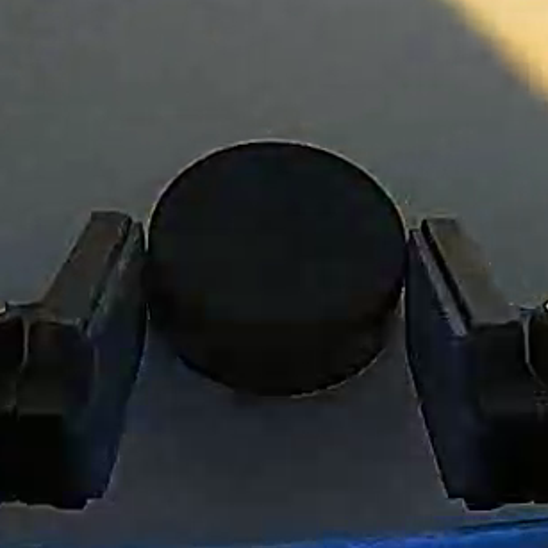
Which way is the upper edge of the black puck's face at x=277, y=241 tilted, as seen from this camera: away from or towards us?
away from us
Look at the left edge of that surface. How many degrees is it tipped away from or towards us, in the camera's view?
3 degrees towards us
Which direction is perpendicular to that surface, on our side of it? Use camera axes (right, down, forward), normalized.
[0.05, -0.43, -0.90]
